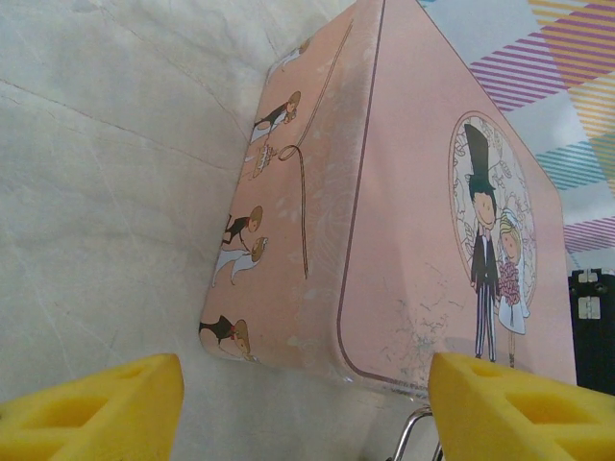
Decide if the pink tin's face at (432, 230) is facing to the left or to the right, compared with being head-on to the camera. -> right
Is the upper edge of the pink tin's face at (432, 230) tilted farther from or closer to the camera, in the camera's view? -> farther
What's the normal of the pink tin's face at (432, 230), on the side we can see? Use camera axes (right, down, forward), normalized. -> x=0.67, y=-0.16, z=-0.73
